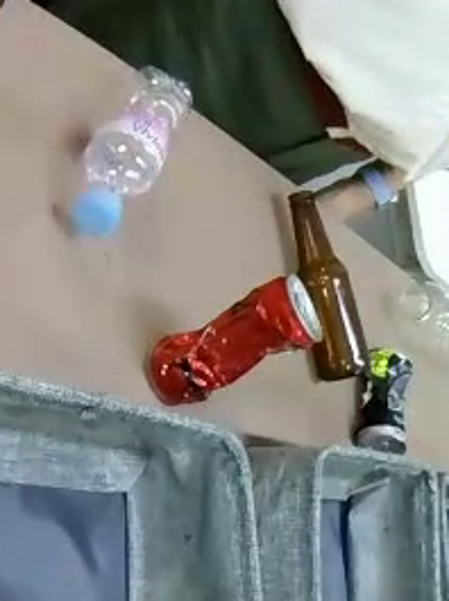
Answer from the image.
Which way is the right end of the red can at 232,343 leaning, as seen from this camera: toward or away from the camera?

Toward the camera.

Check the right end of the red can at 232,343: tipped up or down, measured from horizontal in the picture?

Up.

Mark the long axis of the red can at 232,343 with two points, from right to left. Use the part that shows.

311,301 and 153,387

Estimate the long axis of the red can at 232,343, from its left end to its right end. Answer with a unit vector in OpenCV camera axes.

[0.79, -0.46, -0.41]

